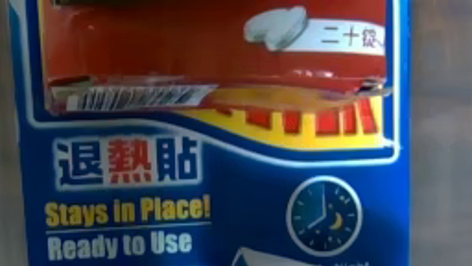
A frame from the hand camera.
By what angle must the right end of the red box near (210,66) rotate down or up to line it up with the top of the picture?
0°
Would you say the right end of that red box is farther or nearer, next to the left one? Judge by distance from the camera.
Farther
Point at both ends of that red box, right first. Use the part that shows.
(389,67) and (43,67)
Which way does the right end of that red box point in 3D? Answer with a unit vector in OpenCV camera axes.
(0.96, 0.02, 0.28)
